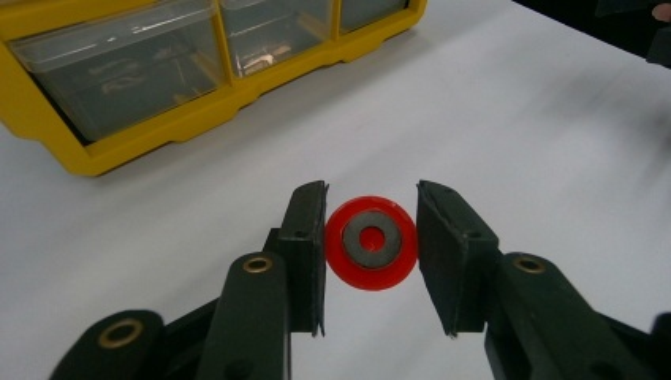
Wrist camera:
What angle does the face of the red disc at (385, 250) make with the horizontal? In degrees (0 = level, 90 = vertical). 32 degrees.
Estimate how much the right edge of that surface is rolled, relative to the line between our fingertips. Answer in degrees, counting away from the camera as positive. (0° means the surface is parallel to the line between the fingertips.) 7
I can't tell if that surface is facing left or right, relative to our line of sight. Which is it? Right.
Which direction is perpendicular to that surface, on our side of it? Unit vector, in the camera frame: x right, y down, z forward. (0.12, -0.06, -0.99)
